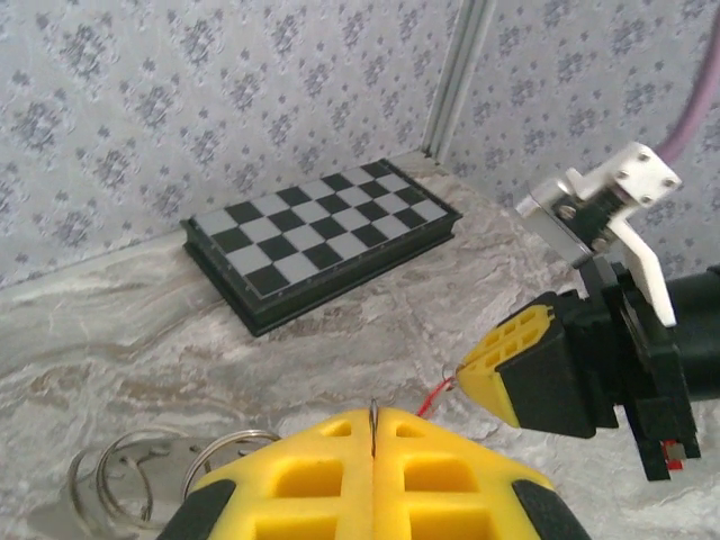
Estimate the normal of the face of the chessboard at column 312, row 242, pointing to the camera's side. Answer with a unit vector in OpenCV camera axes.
(0.17, -0.71, -0.69)
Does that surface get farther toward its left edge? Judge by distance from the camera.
No
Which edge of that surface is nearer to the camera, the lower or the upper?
Lower
